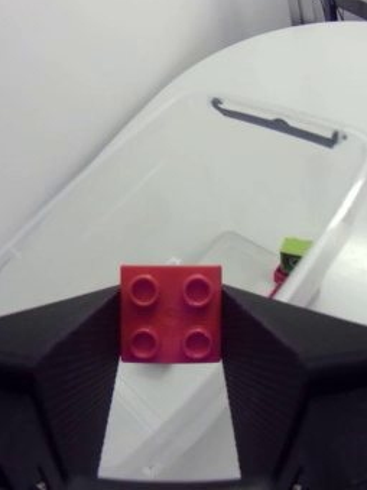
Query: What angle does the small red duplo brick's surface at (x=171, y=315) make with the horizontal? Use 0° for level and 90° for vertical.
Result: 35°
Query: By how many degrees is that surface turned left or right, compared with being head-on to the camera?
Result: 0°
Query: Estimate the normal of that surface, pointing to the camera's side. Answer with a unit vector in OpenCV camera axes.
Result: (0.04, -0.09, -1.00)
